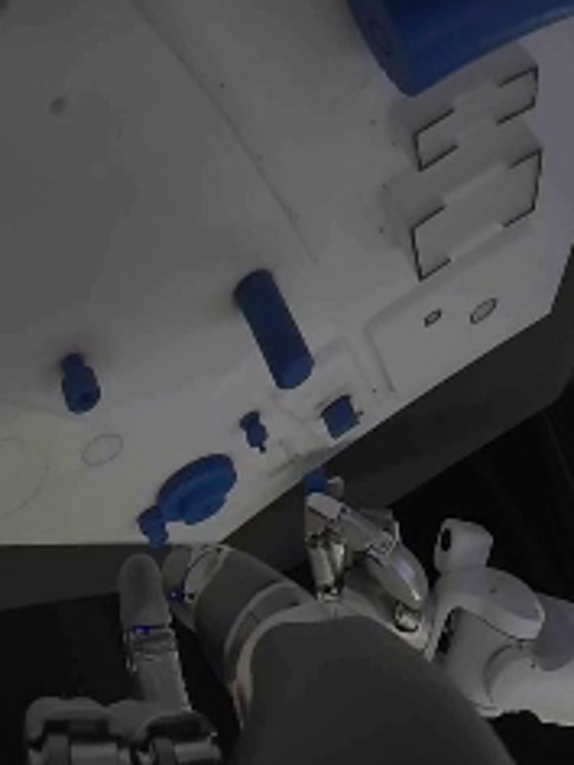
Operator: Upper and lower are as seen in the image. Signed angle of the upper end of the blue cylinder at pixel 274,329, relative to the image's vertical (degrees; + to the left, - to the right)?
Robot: 27
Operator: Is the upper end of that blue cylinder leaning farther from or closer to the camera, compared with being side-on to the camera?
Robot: farther from the camera
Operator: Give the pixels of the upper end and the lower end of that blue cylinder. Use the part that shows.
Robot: 247,276 and 300,382
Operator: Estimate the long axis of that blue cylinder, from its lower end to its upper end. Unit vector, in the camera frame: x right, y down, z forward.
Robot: [-0.46, -0.80, 0.39]
